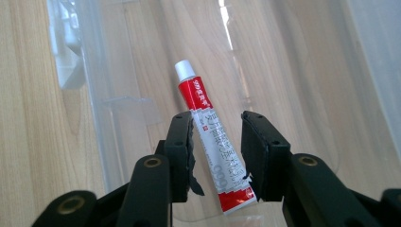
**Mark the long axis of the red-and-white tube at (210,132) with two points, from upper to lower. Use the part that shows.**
(182,60) and (240,208)

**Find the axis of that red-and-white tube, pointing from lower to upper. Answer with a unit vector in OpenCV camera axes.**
[-0.36, -0.92, 0.17]

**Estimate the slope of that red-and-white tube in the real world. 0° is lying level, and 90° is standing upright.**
5 degrees

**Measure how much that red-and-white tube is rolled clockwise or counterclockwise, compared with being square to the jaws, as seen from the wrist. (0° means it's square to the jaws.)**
CCW by 24 degrees

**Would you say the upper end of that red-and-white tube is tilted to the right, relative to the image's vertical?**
no

